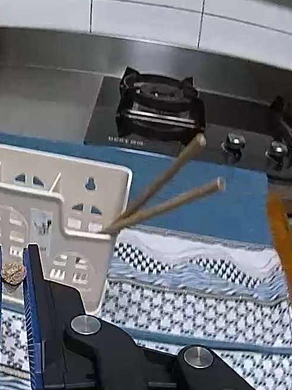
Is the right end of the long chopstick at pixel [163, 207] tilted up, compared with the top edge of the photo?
yes
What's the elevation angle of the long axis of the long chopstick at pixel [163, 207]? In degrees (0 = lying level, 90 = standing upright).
49 degrees
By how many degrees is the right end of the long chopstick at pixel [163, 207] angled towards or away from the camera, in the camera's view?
47 degrees towards the camera
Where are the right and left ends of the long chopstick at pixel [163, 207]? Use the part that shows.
[225, 181] and [100, 231]
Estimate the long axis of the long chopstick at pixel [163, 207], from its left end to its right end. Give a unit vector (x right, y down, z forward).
x=0.63, y=-0.28, z=-0.73
